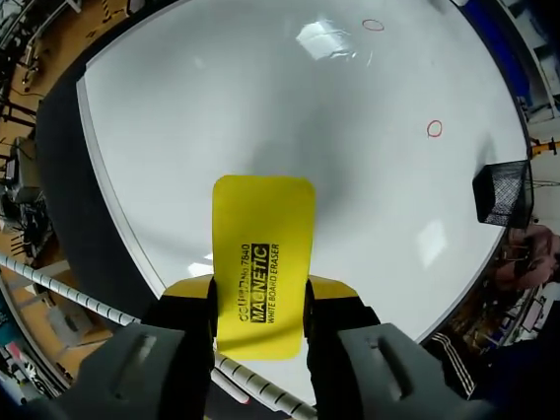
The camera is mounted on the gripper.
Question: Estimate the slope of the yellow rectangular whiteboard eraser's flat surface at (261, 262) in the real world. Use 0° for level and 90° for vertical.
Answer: 3 deg

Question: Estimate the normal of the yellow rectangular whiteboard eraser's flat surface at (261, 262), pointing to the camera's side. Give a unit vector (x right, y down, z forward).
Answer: [0.13, 0.04, -0.99]

